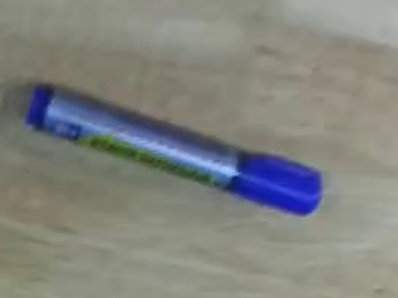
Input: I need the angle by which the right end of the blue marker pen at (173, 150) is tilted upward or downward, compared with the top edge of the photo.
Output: 17 deg downward.
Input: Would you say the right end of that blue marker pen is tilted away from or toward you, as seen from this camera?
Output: Away from me.
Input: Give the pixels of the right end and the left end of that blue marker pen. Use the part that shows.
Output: (321, 196) and (26, 103)
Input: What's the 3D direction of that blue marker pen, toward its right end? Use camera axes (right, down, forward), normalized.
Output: [0.93, 0.31, 0.20]
